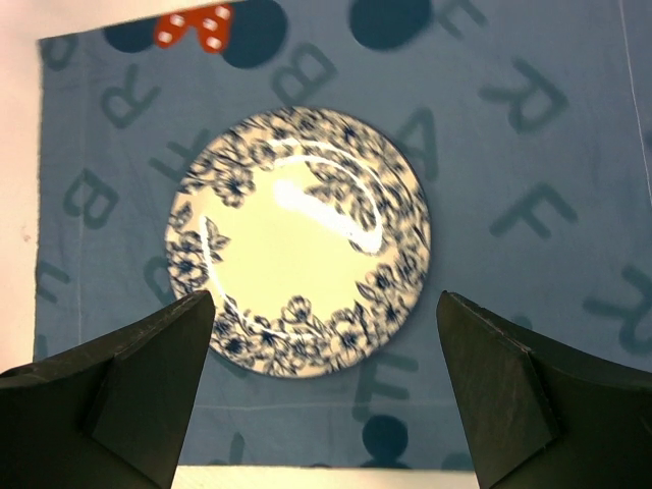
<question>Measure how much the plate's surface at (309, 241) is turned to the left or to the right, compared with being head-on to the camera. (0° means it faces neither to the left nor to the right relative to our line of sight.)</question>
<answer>left by 14 degrees</answer>
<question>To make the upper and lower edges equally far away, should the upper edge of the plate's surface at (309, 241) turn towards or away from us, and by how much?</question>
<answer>turn it towards us by 7 degrees</answer>
